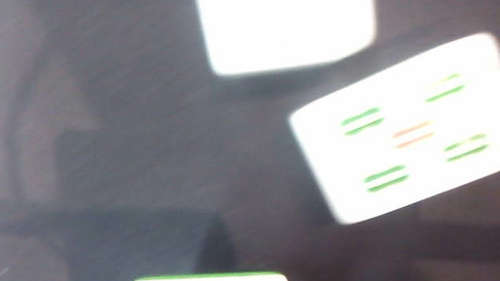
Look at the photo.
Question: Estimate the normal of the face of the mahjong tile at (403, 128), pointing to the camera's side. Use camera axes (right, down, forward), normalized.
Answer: x=-0.07, y=0.08, z=-0.99

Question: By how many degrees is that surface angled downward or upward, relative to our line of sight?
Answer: 4° down

